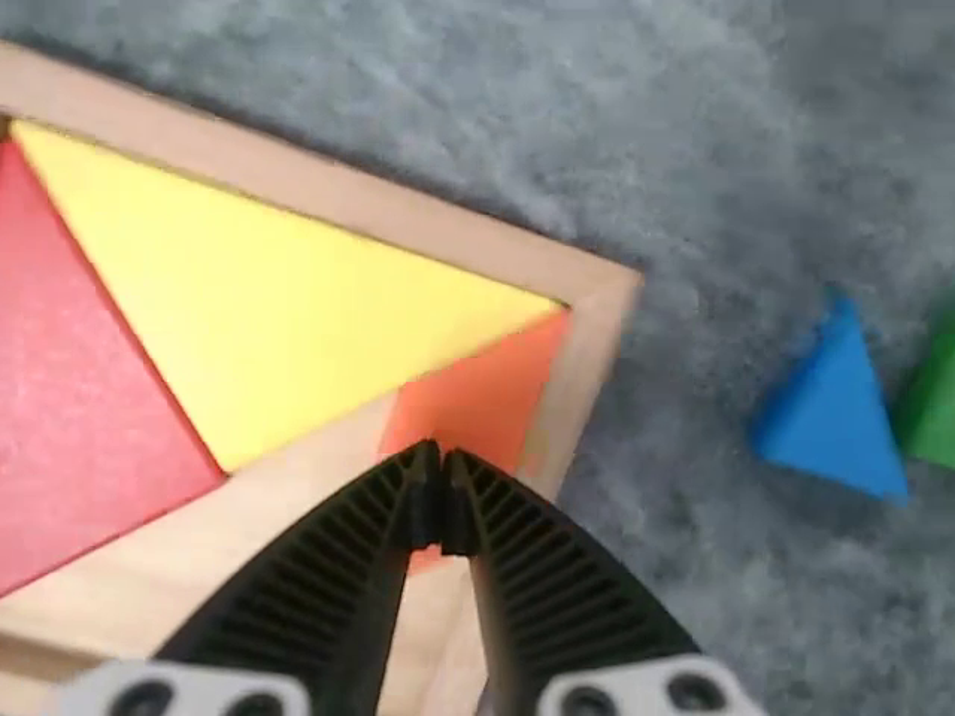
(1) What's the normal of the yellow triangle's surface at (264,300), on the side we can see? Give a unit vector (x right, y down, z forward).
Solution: (0.05, 0.22, -0.97)
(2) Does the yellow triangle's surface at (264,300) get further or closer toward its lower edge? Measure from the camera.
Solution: Further
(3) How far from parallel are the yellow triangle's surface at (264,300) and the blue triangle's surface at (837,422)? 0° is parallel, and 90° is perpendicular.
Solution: 3 degrees
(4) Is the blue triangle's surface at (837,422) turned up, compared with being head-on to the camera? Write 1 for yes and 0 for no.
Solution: 0
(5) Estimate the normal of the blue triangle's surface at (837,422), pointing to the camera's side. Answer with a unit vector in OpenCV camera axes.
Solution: (0.04, 0.27, -0.96)
